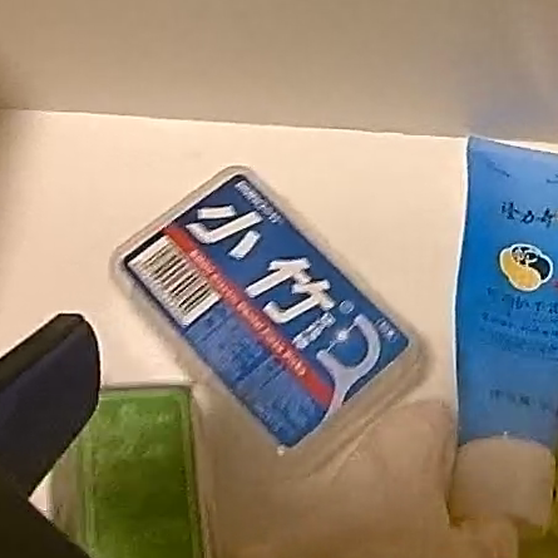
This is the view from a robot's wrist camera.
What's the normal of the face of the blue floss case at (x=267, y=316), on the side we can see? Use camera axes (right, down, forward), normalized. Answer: [-0.01, -0.40, -0.92]
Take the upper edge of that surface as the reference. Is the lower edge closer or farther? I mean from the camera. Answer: closer
